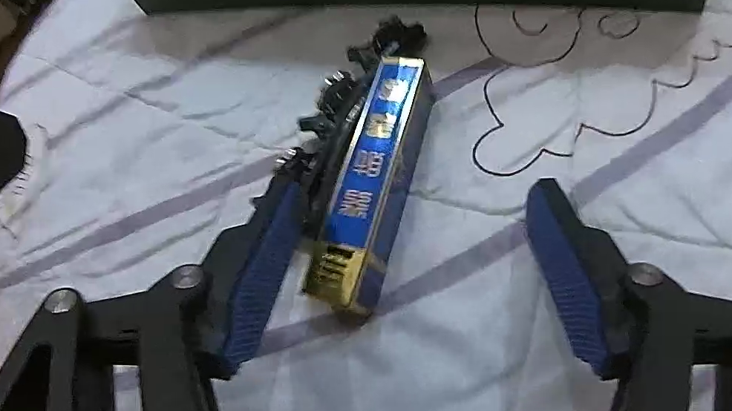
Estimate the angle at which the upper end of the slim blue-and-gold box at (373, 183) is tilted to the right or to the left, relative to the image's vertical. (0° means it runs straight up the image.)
Right by 16 degrees

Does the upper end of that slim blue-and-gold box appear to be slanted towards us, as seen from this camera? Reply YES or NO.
NO

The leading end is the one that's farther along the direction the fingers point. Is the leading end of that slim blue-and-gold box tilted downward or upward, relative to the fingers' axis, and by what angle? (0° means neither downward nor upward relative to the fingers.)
Up by 42 degrees

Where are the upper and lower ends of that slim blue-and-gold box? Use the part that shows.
(409, 56) and (338, 309)

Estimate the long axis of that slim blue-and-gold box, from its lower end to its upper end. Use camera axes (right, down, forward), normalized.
[0.26, -0.93, 0.26]

